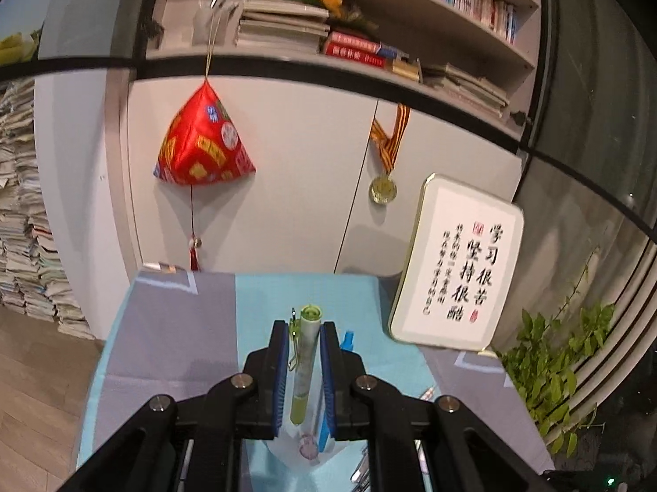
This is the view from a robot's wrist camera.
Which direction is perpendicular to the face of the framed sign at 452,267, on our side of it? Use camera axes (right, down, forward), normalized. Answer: [0.02, 0.10, -1.00]
